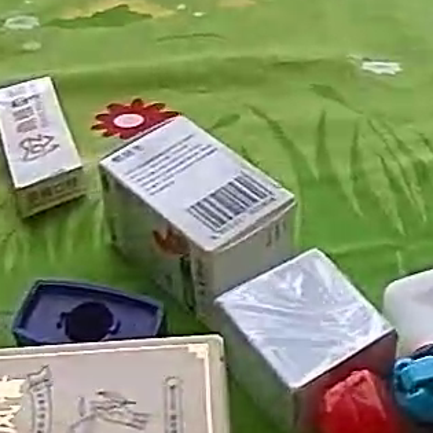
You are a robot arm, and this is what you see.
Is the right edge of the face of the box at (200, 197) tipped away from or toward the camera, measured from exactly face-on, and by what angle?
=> toward by 6°
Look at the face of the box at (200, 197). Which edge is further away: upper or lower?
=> upper
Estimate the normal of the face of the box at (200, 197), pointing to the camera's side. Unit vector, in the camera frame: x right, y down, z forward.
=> (-0.05, -0.74, -0.67)
